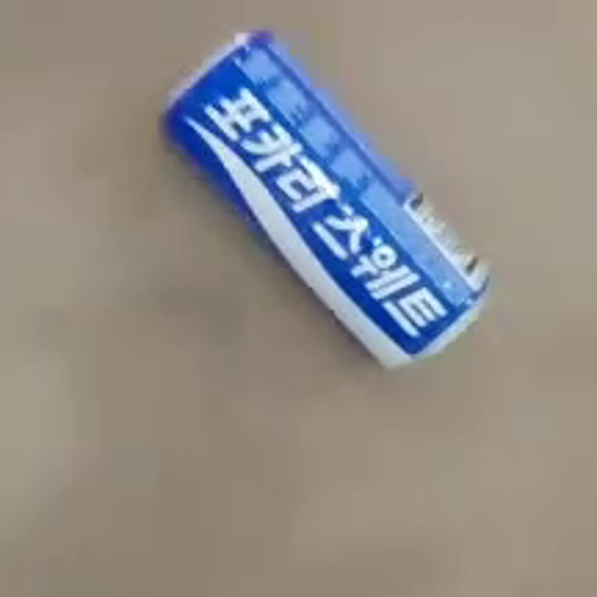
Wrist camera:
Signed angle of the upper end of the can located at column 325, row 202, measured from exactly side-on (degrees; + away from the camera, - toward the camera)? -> -1
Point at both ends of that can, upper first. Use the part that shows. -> column 201, row 65 and column 448, row 342
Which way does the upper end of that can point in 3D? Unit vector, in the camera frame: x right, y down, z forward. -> x=-0.67, y=-0.74, z=-0.08
